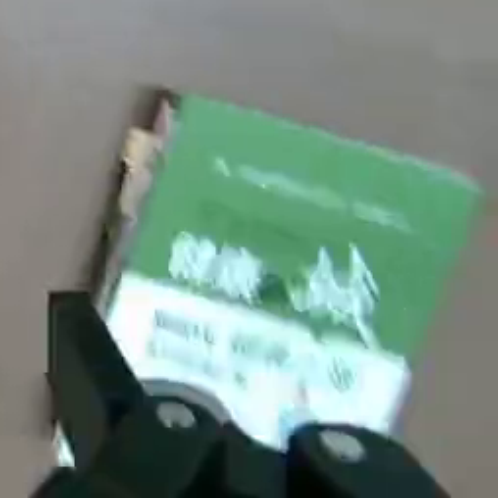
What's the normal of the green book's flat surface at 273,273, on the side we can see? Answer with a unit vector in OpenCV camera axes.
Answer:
x=0.34, y=0.33, z=-0.88
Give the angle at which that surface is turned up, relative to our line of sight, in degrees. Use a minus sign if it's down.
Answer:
-22
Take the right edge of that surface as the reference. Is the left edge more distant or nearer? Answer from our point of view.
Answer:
nearer
